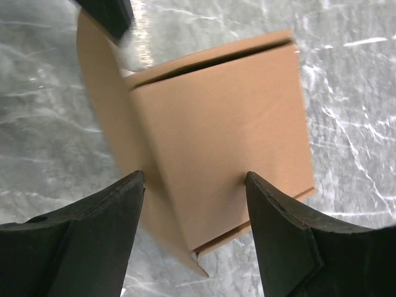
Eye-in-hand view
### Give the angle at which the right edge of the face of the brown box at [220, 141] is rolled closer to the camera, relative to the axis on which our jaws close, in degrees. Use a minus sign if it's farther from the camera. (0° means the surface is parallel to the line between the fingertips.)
-26

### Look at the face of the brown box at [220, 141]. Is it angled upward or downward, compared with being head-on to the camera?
Downward.

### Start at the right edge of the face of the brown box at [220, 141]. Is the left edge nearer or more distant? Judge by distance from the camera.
Nearer.

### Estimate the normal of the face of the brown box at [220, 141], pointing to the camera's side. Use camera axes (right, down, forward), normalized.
[0.41, 0.20, -0.89]

